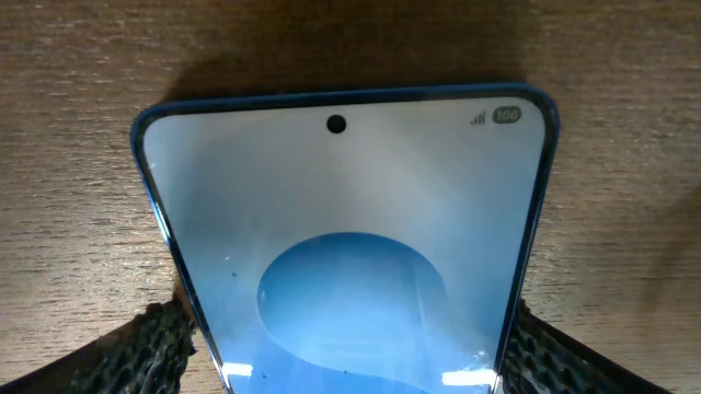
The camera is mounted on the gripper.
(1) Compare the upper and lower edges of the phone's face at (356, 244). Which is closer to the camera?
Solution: upper
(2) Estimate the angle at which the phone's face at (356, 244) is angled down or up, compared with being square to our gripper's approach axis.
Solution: down by 1 degree
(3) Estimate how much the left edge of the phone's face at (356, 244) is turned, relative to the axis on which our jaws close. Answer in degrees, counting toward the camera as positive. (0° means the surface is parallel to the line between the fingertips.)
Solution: -1
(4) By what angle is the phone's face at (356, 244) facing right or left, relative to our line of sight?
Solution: 0 degrees
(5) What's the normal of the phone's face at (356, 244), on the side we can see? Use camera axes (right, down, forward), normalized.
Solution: x=-0.02, y=0.46, z=-0.89
